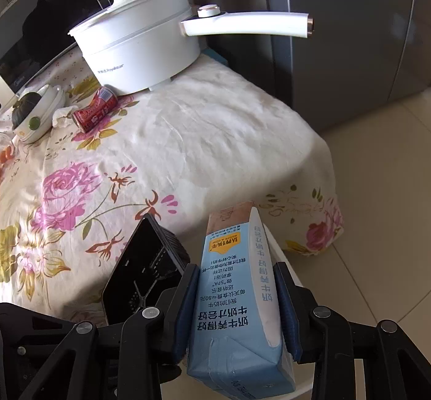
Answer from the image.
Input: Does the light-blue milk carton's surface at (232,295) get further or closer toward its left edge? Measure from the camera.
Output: Further
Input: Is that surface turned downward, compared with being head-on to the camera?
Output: No
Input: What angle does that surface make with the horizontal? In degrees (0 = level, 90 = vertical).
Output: 30 degrees
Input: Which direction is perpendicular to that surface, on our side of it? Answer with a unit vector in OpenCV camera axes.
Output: [-0.34, -0.82, -0.46]
